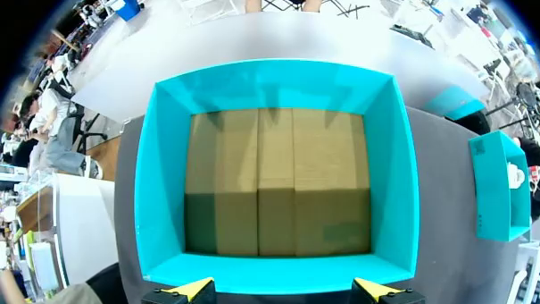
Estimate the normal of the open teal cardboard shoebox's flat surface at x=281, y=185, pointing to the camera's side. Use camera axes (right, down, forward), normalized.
x=-0.06, y=-0.29, z=-0.95
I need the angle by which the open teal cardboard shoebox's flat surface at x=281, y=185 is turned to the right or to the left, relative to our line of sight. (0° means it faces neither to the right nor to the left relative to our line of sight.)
0 degrees.
